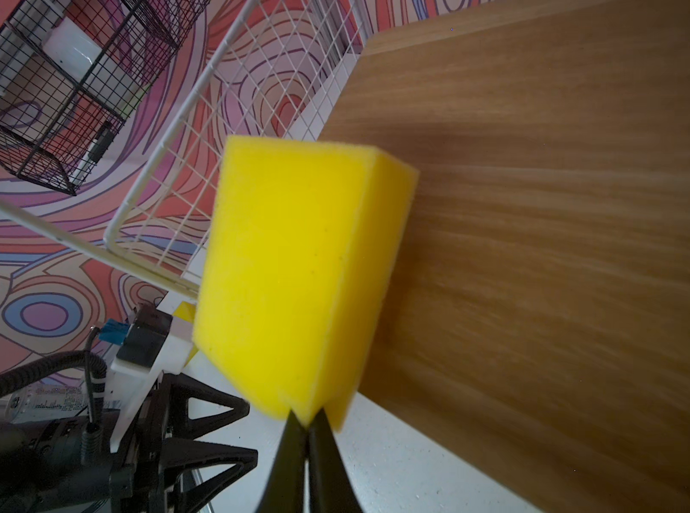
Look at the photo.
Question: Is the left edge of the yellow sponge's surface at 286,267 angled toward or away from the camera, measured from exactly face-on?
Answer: Away

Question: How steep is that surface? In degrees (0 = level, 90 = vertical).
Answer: 23 degrees

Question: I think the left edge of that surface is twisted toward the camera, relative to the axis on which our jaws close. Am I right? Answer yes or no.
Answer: No

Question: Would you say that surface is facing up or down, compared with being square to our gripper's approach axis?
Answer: Up

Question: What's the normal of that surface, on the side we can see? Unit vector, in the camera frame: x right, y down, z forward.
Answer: x=-0.45, y=-0.04, z=-0.89

